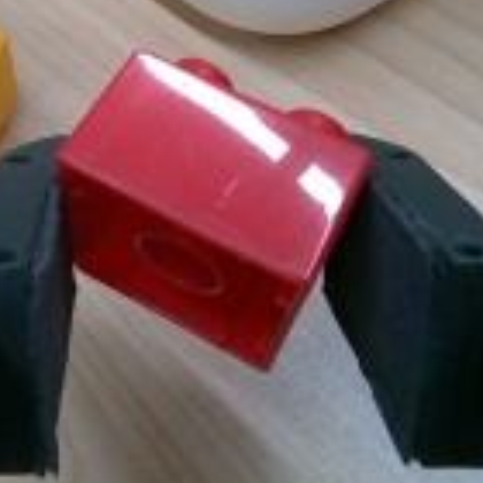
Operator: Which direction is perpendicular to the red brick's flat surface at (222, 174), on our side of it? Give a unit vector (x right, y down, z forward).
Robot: [0.11, -0.39, -0.91]
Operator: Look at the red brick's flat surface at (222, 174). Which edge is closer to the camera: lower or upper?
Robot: Lower
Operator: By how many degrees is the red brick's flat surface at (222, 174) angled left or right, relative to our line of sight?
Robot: Right by 6°
